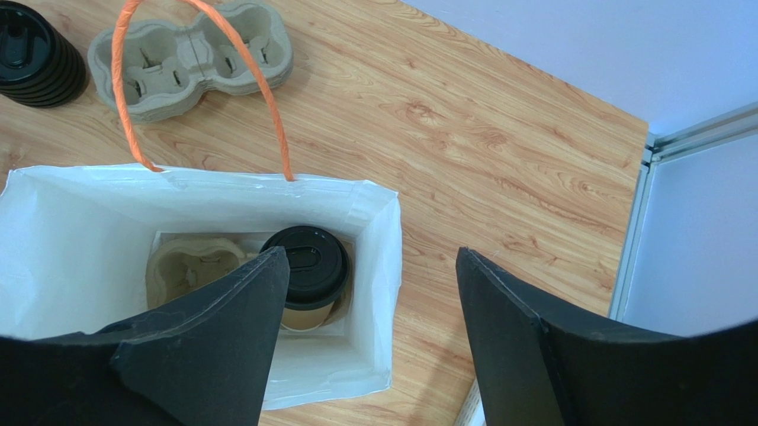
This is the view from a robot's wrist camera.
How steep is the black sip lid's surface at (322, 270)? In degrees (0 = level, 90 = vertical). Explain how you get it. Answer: Normal (right, down, forward): [0.05, -0.47, -0.88]
Up: [0.20, -0.16, -0.97]
Result: 21°
